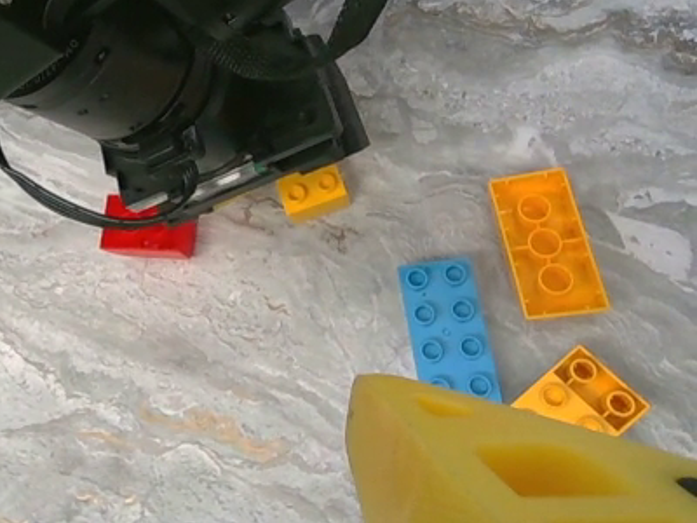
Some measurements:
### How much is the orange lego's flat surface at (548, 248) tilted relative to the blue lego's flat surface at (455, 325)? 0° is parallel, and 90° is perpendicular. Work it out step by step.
Normal (right, down, forward): x=-0.18, y=-0.23, z=-0.96
Other normal: x=-0.18, y=-0.19, z=-0.97
Result: 3°.

